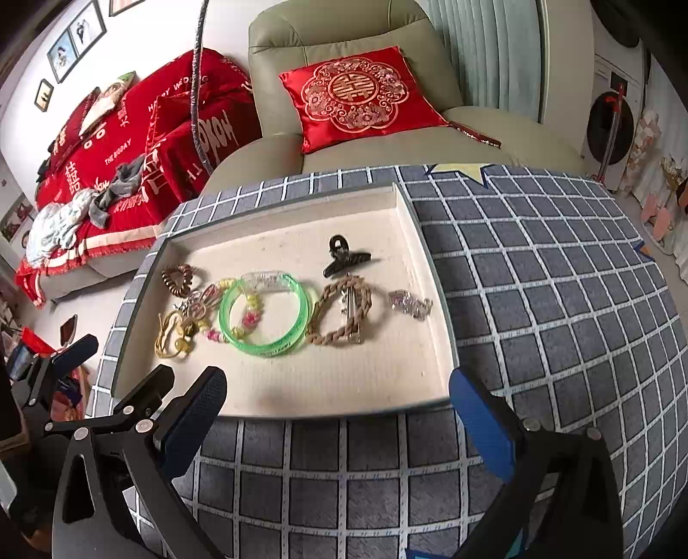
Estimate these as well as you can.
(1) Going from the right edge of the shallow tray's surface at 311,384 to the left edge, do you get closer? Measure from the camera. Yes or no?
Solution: No
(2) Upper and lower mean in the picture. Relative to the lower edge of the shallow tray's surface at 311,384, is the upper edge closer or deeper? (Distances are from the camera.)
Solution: Deeper
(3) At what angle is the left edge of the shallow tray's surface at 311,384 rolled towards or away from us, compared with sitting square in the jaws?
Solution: 11 degrees away
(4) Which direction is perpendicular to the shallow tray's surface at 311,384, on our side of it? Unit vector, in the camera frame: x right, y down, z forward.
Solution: x=-0.16, y=-0.60, z=-0.78
